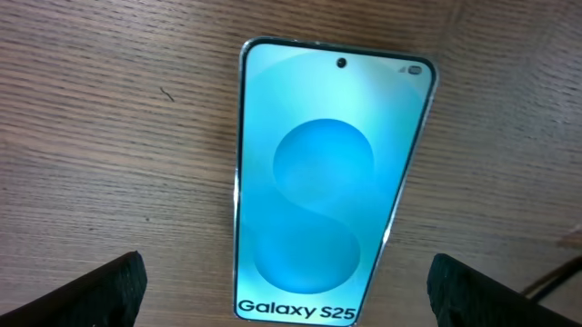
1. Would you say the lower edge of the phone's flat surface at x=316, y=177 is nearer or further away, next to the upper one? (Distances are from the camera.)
Further away.
